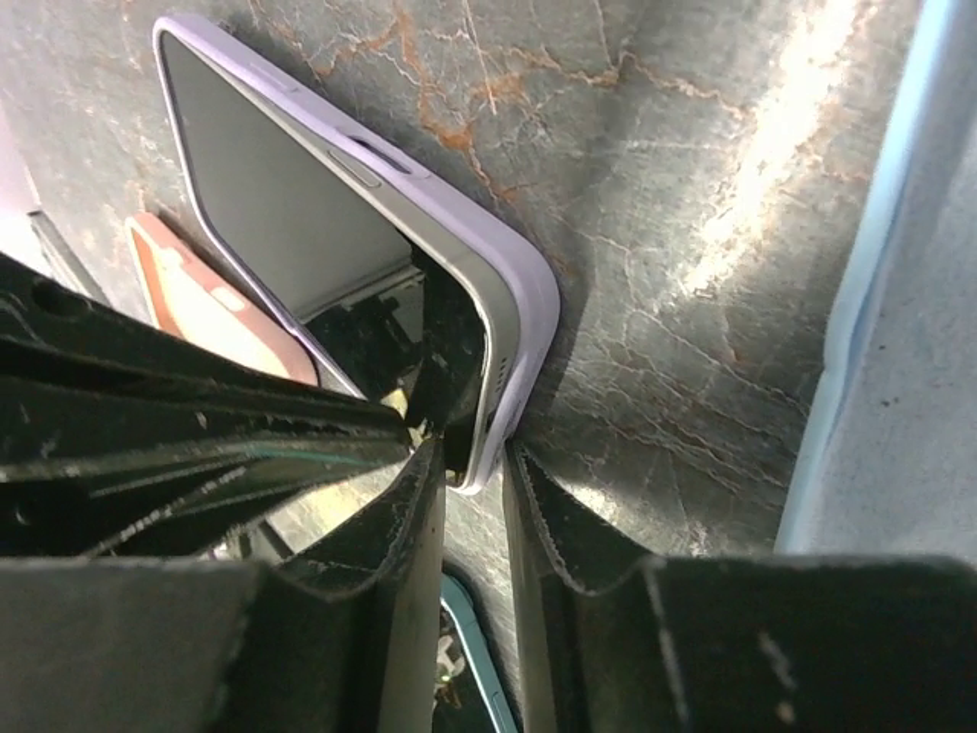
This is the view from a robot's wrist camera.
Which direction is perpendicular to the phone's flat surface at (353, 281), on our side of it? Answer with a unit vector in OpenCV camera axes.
[-0.72, 0.40, -0.56]
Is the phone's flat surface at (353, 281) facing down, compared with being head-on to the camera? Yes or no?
yes
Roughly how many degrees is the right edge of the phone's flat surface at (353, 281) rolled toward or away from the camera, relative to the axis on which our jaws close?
47 degrees toward
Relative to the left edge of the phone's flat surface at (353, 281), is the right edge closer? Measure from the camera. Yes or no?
yes
